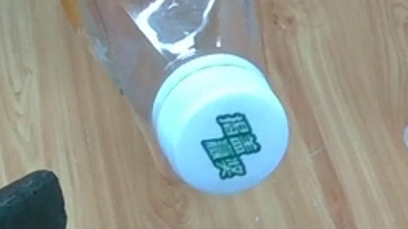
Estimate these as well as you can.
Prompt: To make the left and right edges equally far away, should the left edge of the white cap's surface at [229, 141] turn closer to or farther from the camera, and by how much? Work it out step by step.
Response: Normal (right, down, forward): (0.09, 0.37, -0.93)
Result: turn it 8° farther from the camera

